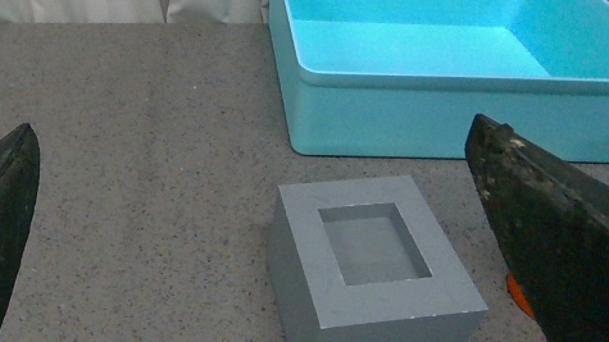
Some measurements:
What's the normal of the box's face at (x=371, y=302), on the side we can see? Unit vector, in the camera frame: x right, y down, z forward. (0.16, -0.67, -0.73)
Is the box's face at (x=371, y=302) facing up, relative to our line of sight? yep
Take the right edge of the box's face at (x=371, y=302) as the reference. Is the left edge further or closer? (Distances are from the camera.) closer
